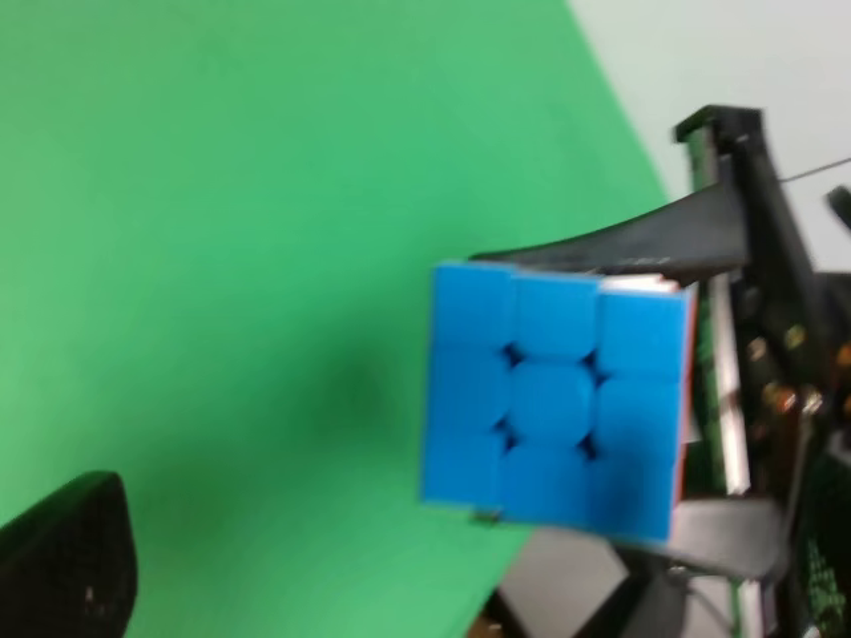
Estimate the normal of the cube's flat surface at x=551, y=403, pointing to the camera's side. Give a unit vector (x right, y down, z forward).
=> [-0.19, 0.06, -0.98]
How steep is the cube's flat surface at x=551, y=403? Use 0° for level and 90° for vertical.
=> 54 deg
